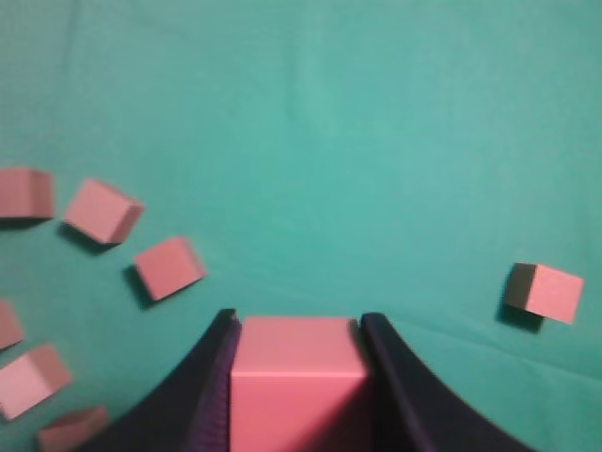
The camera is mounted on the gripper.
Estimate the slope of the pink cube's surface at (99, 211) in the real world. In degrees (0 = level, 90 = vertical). 2 degrees.
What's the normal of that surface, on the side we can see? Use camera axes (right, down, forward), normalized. x=0.05, y=-0.02, z=-1.00
